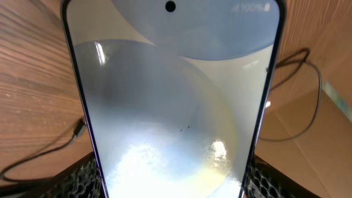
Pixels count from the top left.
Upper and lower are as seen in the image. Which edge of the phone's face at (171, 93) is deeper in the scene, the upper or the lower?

The lower edge

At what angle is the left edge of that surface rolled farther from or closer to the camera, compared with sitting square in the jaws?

1° farther from the camera

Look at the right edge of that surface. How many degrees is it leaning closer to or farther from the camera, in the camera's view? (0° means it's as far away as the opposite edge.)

3° closer to the camera

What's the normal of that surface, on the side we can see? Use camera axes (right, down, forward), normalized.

[-0.02, 0.38, -0.92]

